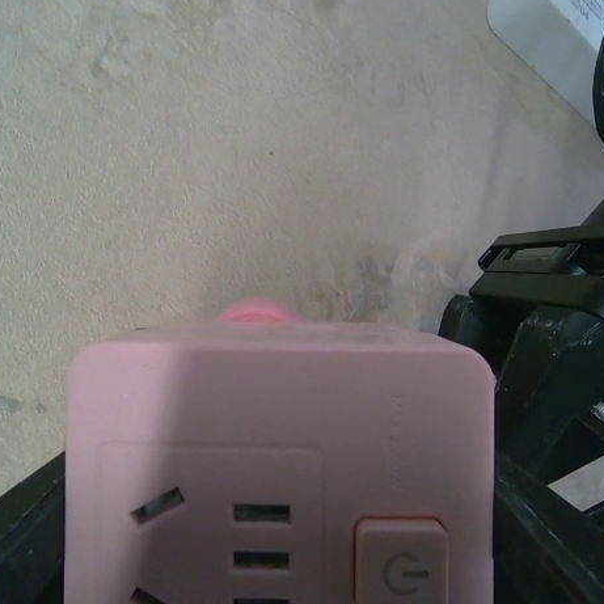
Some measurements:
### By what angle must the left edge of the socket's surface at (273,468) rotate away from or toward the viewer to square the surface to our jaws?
turn it 2 degrees away from the viewer

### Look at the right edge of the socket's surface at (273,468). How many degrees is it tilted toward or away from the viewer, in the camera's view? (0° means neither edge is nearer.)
1 degree away from the viewer

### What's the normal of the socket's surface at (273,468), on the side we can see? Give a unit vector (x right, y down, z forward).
x=0.07, y=-0.02, z=-1.00

